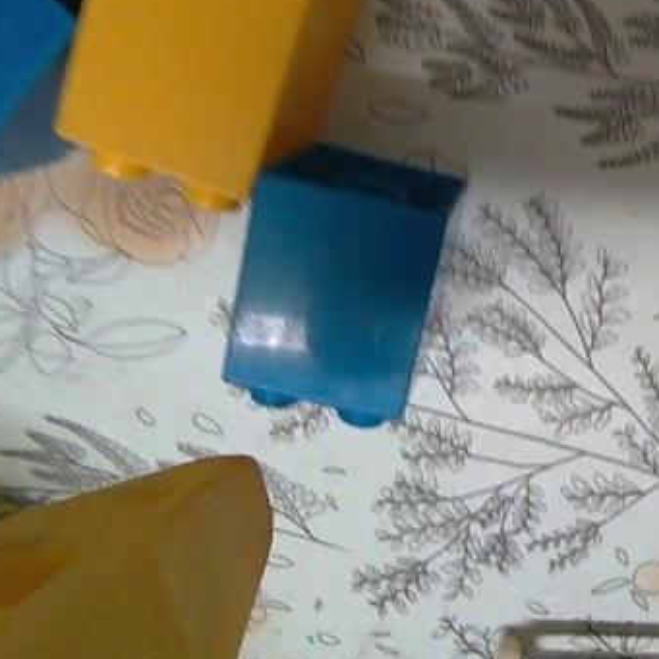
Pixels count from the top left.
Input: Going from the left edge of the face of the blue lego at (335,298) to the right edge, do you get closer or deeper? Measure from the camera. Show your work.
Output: Normal (right, down, forward): x=-0.25, y=0.38, z=-0.89
Result: closer
